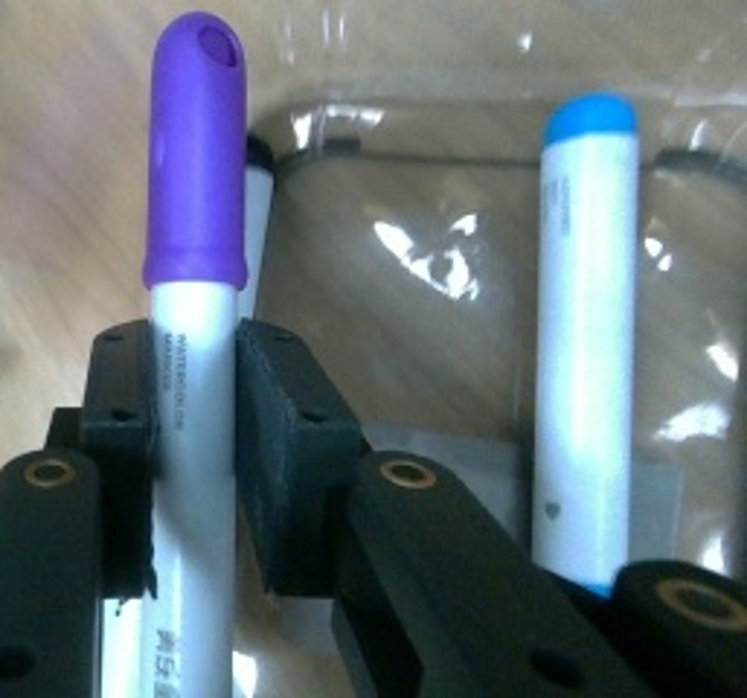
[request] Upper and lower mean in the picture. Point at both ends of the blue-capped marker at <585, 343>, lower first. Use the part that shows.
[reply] <583, 589> and <587, 96>
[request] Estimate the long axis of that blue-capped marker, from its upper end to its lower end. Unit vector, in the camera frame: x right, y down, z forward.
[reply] (-0.03, 1.00, -0.08)
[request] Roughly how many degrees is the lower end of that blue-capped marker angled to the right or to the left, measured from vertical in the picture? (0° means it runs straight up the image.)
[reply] 0 degrees
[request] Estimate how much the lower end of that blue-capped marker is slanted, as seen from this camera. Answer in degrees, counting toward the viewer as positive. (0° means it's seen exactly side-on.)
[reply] 6
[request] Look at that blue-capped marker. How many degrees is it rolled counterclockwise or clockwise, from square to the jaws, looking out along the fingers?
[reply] CW by 3 degrees
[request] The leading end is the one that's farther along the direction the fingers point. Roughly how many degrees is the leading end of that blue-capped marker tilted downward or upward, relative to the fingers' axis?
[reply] up by 68 degrees
